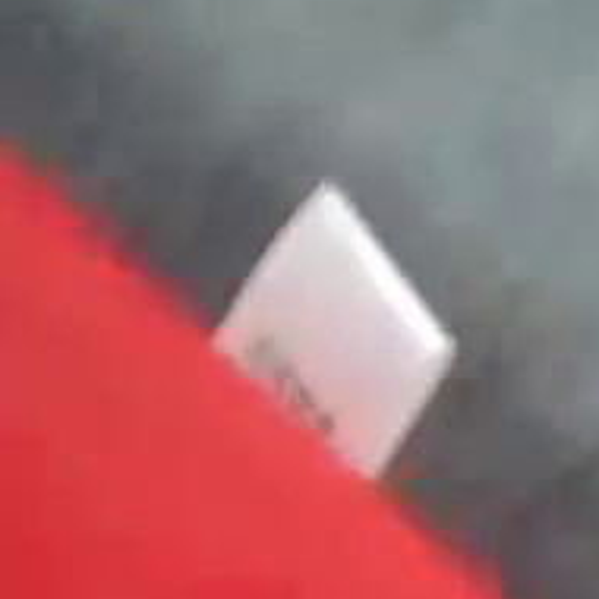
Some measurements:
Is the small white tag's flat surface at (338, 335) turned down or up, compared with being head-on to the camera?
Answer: Up.
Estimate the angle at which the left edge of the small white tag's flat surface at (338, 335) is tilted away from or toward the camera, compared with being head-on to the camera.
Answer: 3 degrees toward.
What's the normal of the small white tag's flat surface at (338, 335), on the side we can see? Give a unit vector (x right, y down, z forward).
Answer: (0.02, -0.33, -0.94)
